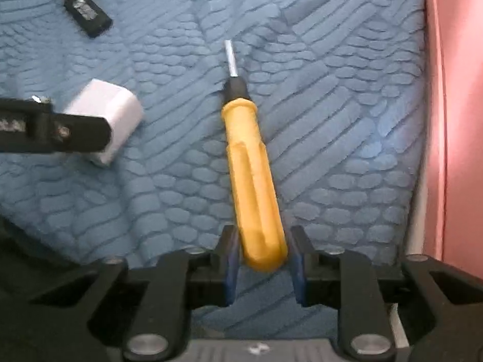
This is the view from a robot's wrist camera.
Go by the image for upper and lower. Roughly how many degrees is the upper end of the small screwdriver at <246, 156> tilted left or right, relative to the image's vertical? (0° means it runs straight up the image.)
10 degrees left.
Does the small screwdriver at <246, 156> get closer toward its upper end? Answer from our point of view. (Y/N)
N
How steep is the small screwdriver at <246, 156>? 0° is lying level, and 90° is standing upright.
15 degrees.
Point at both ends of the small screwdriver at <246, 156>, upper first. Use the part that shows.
<228, 39> and <267, 271>
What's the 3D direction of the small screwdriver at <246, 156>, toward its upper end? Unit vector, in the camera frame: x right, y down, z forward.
(-0.11, -0.73, 0.68)
